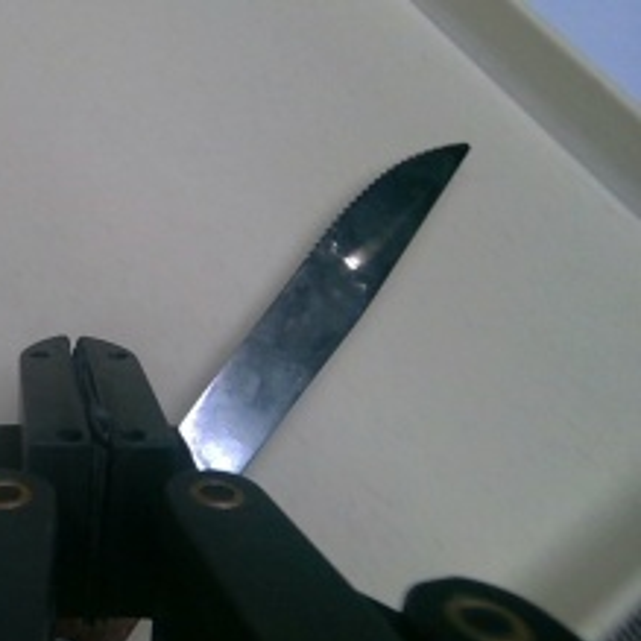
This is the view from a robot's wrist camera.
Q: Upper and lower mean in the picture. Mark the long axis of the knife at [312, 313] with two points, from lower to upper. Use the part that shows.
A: [199, 463] and [445, 135]
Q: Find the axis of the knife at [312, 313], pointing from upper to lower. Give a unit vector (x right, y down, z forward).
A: x=-0.43, y=0.64, z=-0.64
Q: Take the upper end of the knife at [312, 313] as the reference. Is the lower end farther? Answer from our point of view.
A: No.
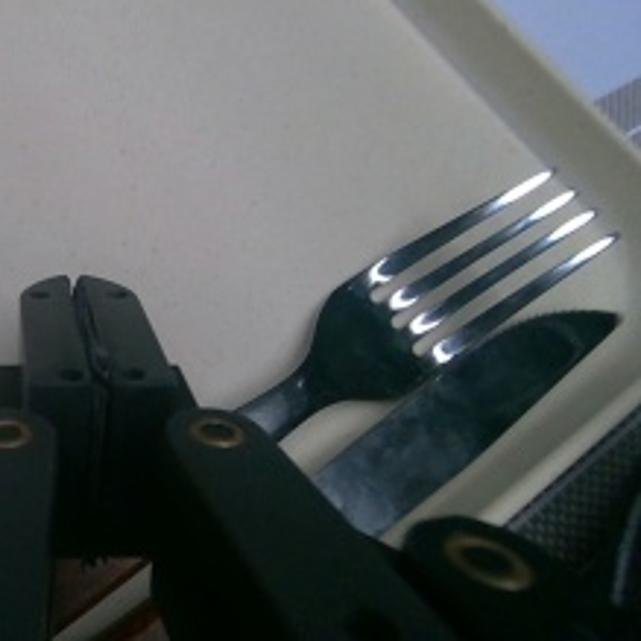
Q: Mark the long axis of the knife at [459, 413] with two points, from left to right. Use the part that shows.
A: [344, 513] and [592, 299]
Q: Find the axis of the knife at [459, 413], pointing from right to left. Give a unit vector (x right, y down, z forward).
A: x=-0.59, y=0.44, z=-0.67
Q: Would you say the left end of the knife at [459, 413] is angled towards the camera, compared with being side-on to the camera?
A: Yes.
